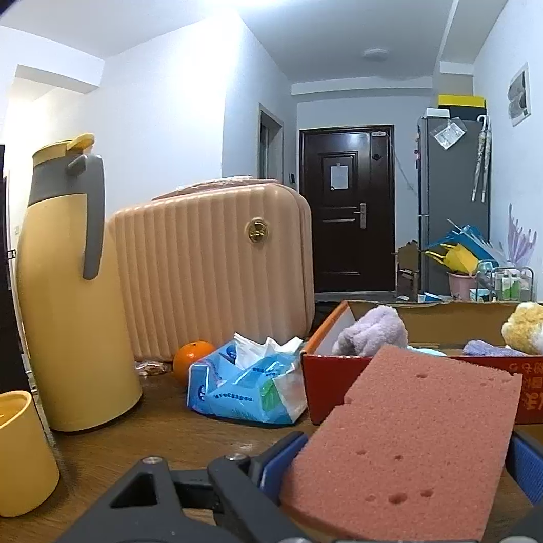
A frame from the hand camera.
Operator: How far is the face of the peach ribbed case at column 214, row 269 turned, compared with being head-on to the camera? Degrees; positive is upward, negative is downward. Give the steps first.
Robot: Normal (right, down, forward): (-0.25, 0.13, -0.96)
Result: -8
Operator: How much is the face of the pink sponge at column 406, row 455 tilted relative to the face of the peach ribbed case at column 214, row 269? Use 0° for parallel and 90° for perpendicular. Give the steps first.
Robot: Normal (right, down, forward): (-0.16, -0.91, -0.37)
Other normal: (-0.25, 0.13, -0.96)
Result: 74 degrees.
